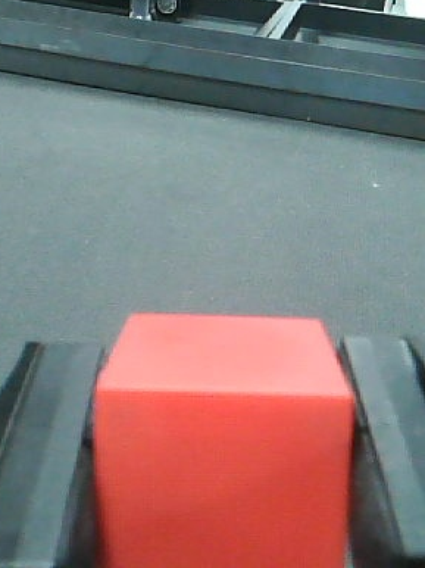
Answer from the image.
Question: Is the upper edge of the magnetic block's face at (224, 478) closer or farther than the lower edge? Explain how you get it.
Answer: Normal (right, down, forward): [0.00, 0.32, -0.95]
Result: Closer.

